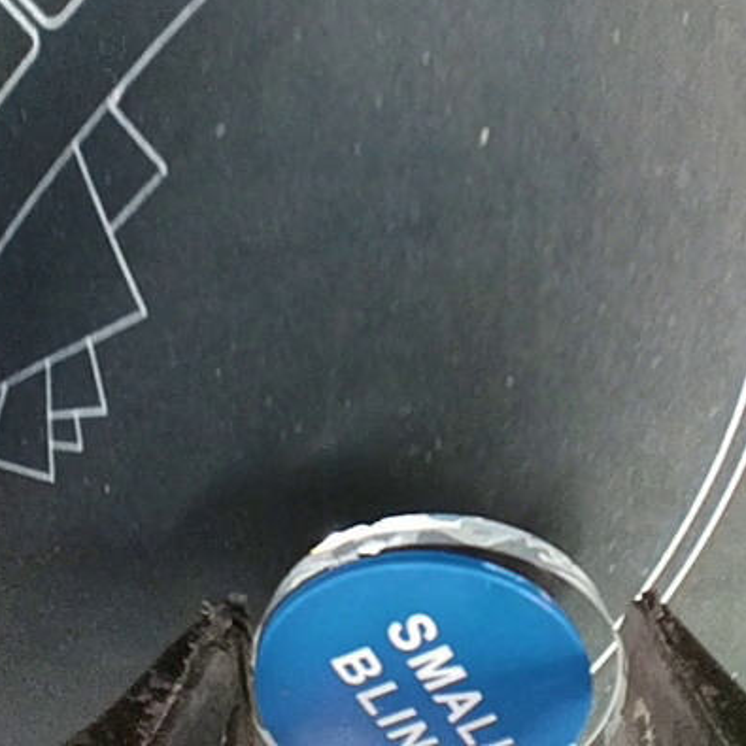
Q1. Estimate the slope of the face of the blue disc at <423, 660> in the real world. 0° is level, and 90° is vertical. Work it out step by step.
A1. Normal (right, down, forward): [-0.11, 0.16, -0.98]
Up: [-0.06, 0.24, -0.97]
Result: 6 degrees

